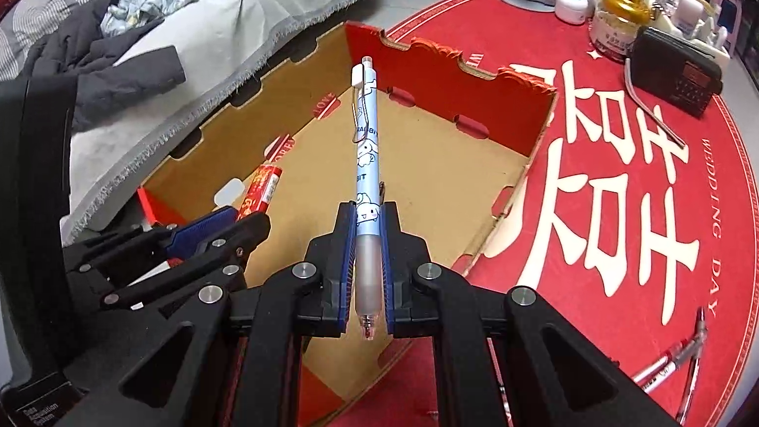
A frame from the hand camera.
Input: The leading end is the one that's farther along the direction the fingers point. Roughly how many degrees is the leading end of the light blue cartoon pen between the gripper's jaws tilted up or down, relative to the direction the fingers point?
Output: Up by 43°.
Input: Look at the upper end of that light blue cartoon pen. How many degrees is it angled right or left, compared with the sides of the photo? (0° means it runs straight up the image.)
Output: Left by 1°.
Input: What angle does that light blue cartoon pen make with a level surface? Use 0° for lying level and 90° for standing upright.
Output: 9°.
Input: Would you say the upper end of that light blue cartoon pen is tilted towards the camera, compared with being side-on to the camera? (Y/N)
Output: N
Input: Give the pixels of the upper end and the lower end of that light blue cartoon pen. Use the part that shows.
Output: [365, 56] and [370, 340]
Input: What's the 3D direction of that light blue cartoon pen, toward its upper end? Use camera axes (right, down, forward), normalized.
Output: x=-0.03, y=-0.95, z=0.30
